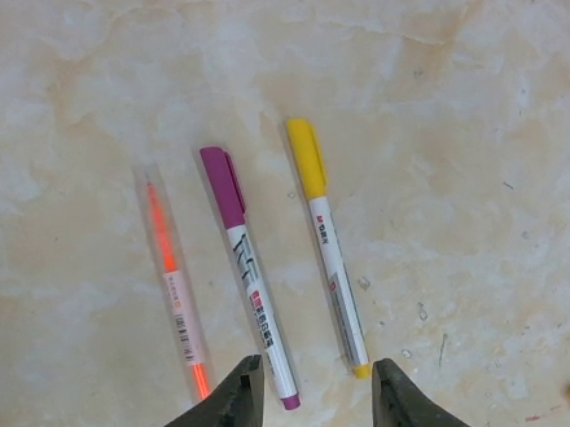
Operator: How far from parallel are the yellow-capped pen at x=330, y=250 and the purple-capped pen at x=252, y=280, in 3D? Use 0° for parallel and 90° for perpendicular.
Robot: 2°
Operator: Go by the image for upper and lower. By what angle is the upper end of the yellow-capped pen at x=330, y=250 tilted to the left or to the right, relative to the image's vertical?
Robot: 14° left
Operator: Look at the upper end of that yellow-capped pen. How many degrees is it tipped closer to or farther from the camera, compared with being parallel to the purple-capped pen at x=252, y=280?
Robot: 1° farther
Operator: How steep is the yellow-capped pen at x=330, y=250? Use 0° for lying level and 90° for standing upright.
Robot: 0°
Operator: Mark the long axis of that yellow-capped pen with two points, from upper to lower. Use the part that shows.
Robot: x=297, y=117 and x=362, y=378
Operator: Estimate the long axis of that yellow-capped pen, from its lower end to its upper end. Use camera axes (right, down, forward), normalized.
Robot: (-0.24, -0.96, 0.10)
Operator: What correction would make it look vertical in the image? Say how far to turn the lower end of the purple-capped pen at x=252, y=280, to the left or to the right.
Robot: turn it 17° left
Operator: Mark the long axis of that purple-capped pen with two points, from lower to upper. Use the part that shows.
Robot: x=292, y=409 and x=211, y=145
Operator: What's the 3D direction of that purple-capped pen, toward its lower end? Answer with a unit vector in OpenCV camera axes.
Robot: (0.28, 0.95, -0.10)
